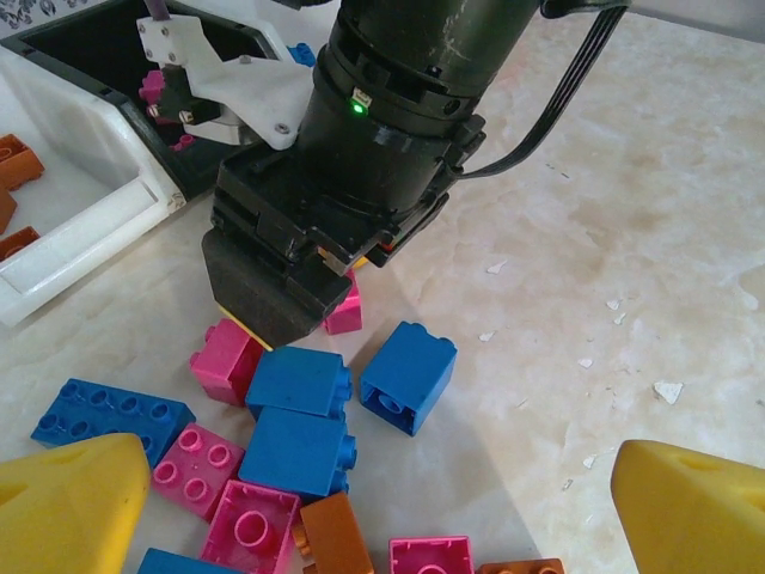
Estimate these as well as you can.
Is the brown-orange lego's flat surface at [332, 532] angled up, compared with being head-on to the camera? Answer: yes
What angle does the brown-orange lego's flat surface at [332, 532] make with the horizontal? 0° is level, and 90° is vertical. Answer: 1 deg
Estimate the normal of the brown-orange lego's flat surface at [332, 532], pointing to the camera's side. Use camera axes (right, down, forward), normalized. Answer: (-0.02, -0.62, -0.79)
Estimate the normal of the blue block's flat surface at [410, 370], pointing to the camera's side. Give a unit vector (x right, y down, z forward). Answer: (0.01, -0.62, -0.78)
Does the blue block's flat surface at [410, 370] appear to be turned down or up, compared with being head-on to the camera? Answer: up
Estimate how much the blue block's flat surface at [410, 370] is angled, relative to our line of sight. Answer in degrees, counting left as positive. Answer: -4
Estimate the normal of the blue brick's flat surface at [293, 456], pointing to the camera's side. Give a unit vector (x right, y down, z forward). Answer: (0.00, -0.62, -0.79)
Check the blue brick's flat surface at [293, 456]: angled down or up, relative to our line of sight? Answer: up
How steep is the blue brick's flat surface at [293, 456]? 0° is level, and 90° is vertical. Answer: 0 deg
